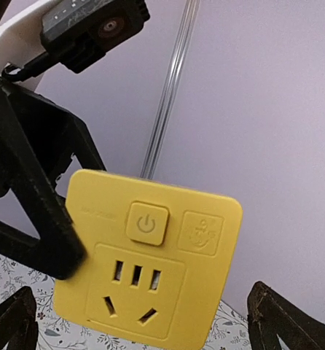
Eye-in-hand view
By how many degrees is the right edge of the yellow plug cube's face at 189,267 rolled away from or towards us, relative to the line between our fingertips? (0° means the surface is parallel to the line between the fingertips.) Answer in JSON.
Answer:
{"direction": "towards", "degrees": 9}
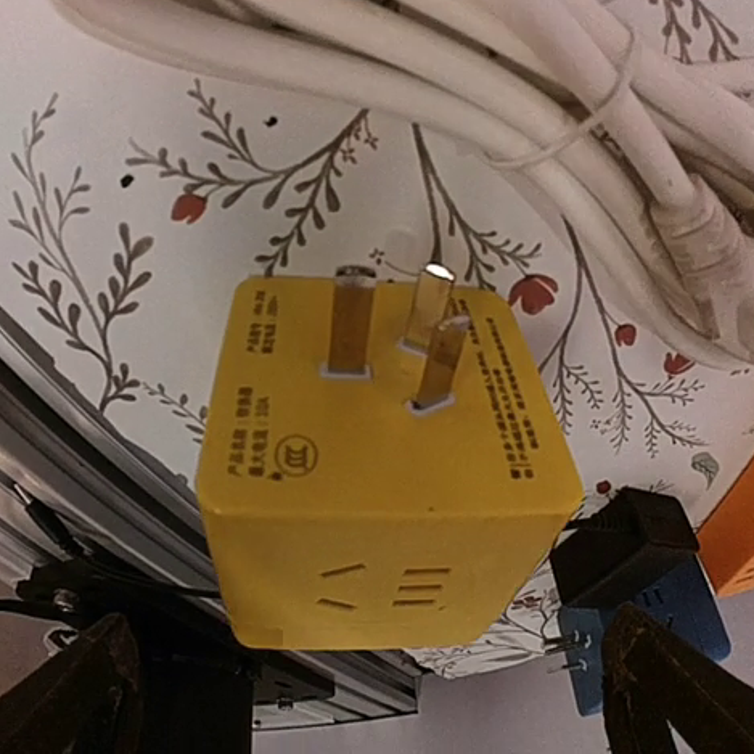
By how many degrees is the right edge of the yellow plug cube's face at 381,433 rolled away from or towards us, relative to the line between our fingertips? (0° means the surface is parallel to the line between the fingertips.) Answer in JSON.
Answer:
{"direction": "away", "degrees": 7}
